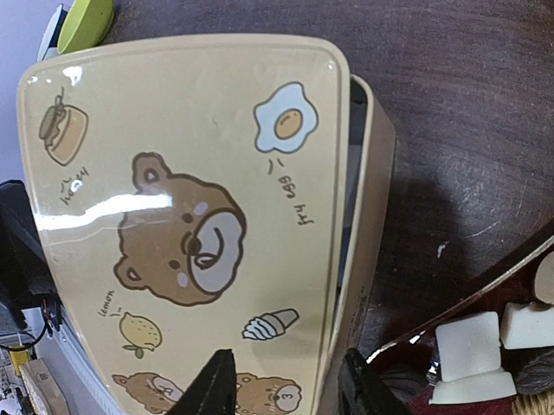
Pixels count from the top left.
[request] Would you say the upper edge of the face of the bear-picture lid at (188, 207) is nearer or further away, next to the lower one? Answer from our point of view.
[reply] Nearer.
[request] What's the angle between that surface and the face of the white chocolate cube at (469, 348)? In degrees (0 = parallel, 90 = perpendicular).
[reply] 40 deg.
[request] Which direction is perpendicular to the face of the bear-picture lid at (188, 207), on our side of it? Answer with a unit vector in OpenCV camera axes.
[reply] x=0.05, y=0.28, z=-0.96
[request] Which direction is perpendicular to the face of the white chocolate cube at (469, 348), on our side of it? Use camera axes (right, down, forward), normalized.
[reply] x=-0.52, y=-0.08, z=-0.85
